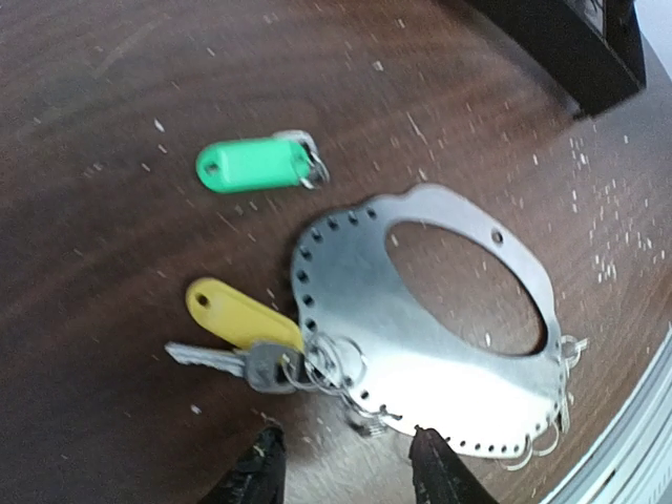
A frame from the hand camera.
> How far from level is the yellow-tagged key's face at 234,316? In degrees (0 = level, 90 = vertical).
31 degrees
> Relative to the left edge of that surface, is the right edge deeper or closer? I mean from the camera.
closer
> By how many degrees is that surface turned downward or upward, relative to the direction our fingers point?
up by 9 degrees
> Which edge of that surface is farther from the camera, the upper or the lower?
lower
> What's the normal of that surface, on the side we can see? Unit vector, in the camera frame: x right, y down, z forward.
x=-0.08, y=0.24, z=-0.97
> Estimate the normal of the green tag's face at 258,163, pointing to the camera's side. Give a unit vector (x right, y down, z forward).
x=0.26, y=-0.18, z=-0.95
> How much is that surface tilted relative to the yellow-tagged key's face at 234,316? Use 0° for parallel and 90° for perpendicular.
31 degrees
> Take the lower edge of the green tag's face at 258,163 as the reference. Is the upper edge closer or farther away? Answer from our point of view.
farther away
